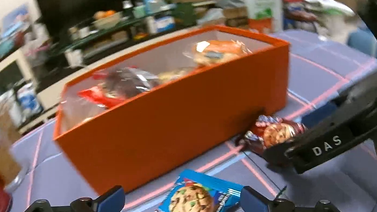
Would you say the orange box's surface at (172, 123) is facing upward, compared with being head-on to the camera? no
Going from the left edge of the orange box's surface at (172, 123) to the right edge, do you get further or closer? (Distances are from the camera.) further
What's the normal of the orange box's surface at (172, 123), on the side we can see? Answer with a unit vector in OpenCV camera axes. x=0.46, y=0.40, z=-0.79
